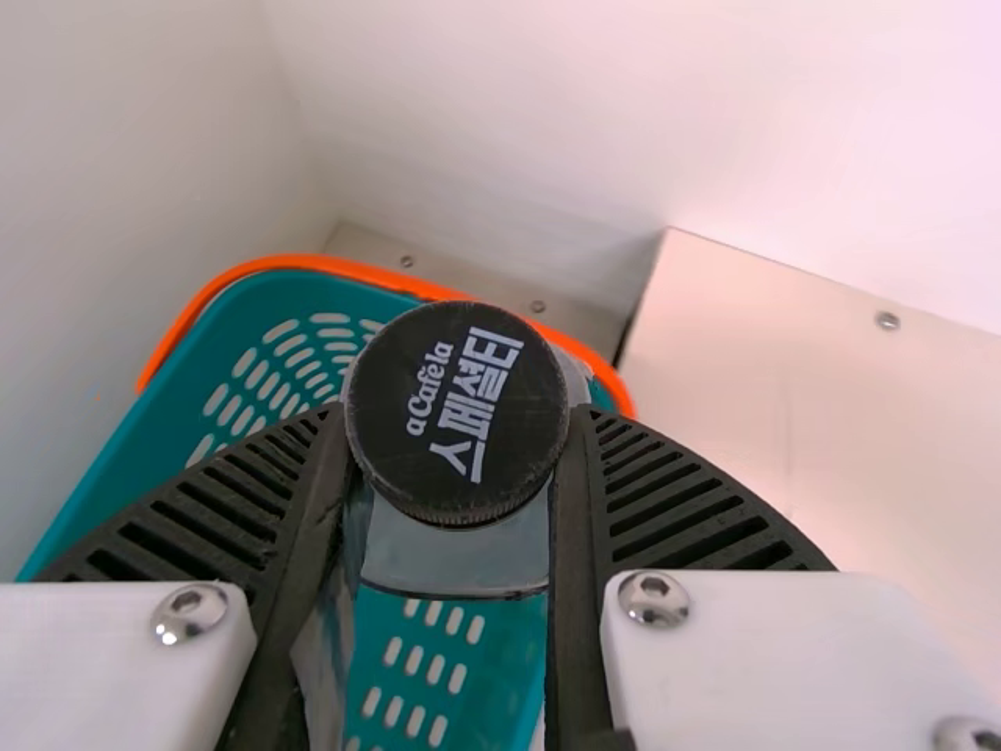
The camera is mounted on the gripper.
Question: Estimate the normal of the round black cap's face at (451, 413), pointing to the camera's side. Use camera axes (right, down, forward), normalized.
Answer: x=0.02, y=-0.38, z=-0.92

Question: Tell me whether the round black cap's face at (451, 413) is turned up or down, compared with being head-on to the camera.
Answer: Up.

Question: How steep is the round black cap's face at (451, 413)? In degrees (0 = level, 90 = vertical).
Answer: 1°.

